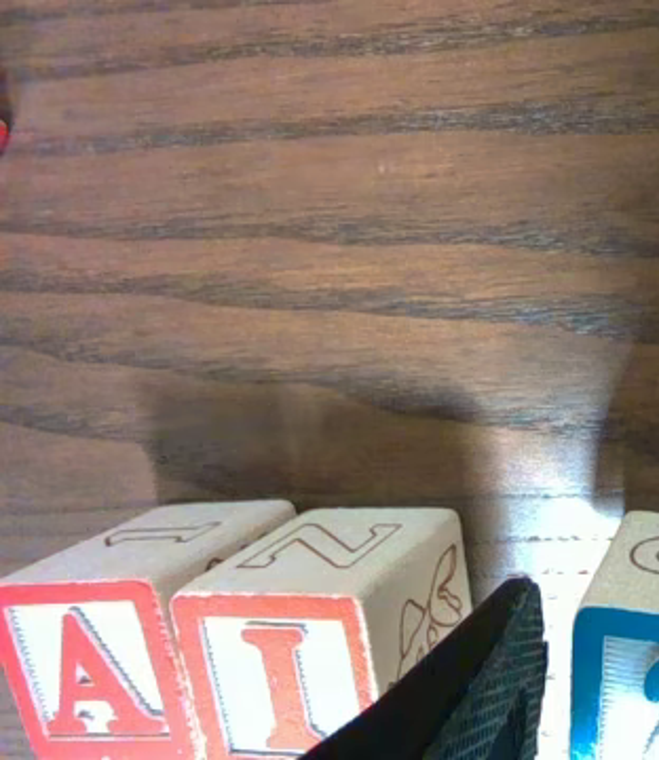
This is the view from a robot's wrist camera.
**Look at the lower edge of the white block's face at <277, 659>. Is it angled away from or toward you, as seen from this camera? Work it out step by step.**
Normal (right, down, forward): x=-0.56, y=0.19, z=-0.81
Result: Away.

